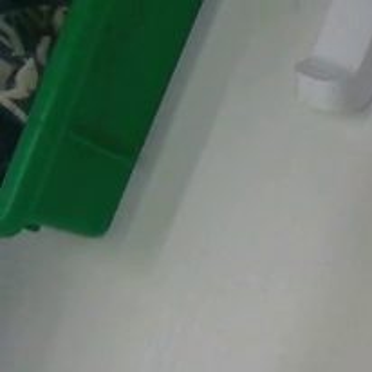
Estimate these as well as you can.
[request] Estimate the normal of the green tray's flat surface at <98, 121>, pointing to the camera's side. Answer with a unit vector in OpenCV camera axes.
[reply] [0.75, 0.34, -0.57]
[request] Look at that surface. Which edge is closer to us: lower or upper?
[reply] Upper
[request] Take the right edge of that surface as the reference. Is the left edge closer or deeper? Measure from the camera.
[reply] Closer
